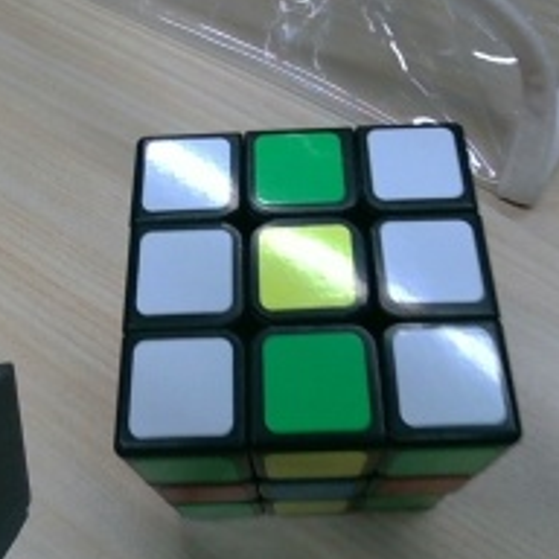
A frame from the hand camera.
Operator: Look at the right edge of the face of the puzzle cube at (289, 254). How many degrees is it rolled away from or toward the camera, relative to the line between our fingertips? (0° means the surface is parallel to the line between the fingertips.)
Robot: 3° toward.
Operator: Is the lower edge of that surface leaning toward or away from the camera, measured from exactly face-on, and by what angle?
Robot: 31° toward.
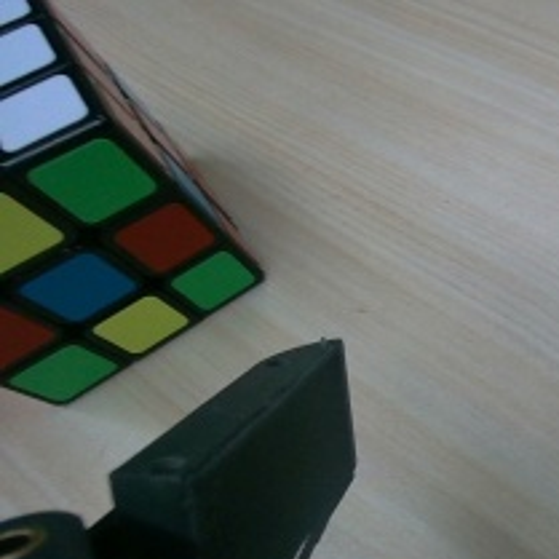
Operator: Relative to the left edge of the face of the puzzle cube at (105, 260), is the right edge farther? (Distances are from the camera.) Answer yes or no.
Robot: Yes.
